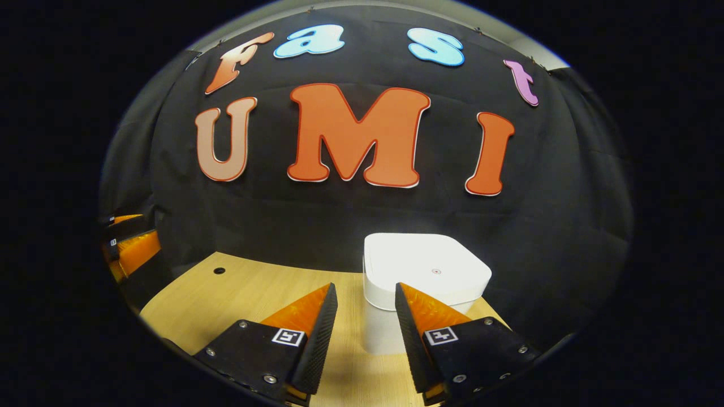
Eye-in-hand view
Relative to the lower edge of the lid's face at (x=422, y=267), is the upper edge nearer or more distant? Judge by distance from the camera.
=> More distant.
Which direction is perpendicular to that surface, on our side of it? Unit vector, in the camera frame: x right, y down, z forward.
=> (0.07, -0.97, -0.23)
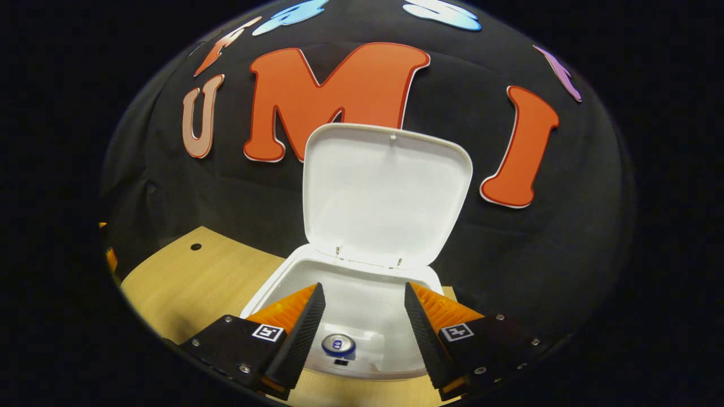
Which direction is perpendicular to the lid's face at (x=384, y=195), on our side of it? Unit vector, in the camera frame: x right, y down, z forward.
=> (-0.19, 0.42, -0.89)
